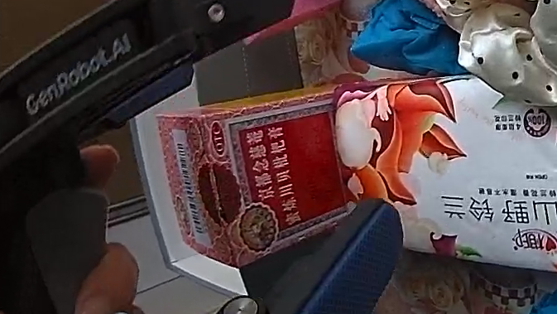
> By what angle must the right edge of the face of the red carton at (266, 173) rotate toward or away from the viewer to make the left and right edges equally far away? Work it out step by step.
Normal (right, down, forward): (0.53, 0.04, -0.85)
Result: turn it toward the viewer by 31 degrees
